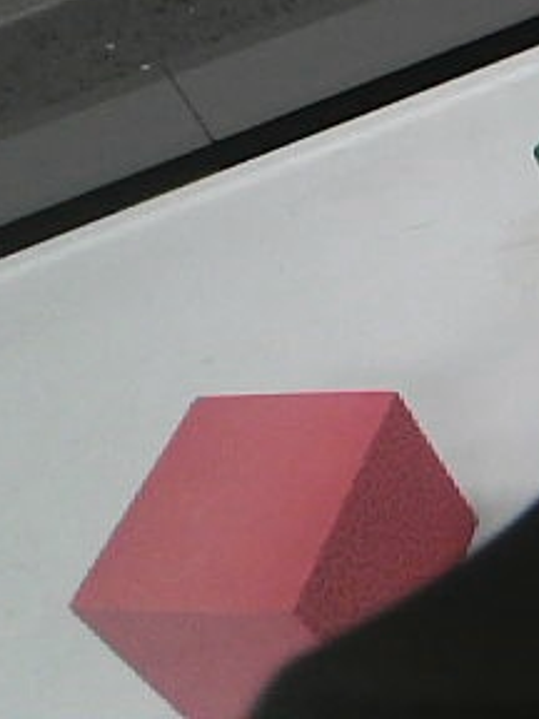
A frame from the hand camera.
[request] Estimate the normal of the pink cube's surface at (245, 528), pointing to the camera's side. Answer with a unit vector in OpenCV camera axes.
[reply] x=-0.49, y=-0.61, z=-0.62
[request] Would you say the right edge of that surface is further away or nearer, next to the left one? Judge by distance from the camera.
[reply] Nearer
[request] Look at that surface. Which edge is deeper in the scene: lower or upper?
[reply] The upper edge
